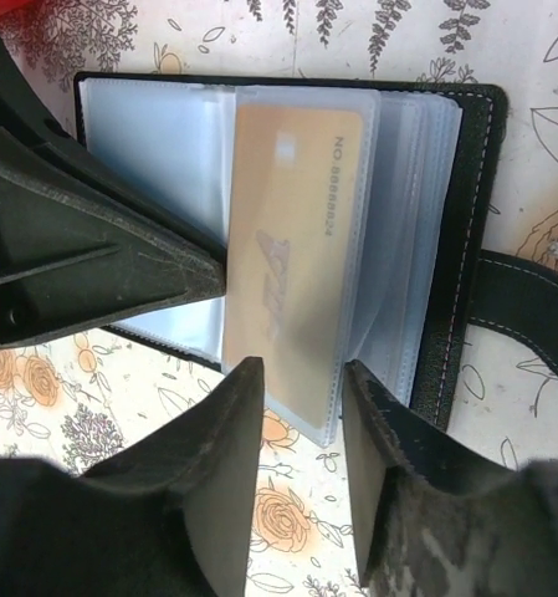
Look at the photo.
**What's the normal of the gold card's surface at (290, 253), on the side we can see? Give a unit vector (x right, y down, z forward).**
(-0.72, 0.15, -0.68)

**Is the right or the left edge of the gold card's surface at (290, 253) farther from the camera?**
the left edge

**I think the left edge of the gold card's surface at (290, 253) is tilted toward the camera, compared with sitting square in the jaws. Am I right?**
no

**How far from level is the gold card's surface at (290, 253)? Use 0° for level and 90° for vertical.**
12 degrees

